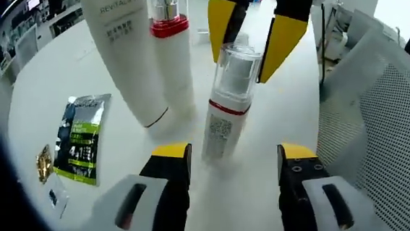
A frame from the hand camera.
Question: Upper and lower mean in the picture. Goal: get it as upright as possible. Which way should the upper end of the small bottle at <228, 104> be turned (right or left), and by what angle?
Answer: Turn it left by 5°.

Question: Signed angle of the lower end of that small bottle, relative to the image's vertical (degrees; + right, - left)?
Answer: -12

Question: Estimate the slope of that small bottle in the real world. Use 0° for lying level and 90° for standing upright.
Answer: 71°.

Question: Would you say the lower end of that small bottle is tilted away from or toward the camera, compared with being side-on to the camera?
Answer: Away.

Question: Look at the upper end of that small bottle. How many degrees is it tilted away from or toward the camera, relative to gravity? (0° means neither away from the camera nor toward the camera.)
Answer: Away by 19°.

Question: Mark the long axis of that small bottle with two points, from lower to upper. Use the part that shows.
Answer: <216, 163> and <241, 44>

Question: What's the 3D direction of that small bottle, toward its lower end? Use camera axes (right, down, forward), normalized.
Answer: (-0.10, 0.79, 0.61)

